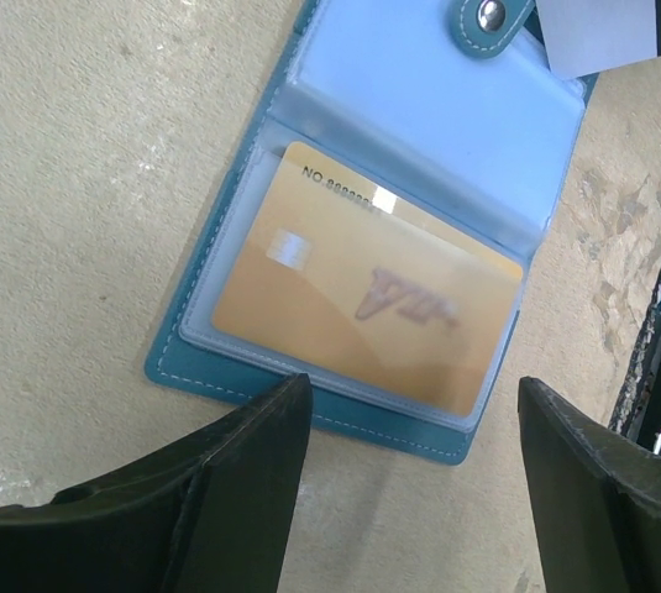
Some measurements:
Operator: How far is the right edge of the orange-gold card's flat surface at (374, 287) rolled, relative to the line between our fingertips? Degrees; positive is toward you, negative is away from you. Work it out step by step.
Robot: Normal (right, down, forward): x=0.31, y=0.03, z=-0.95
Line between the fingertips: x=0.98, y=0.01, z=-0.19
Result: -29
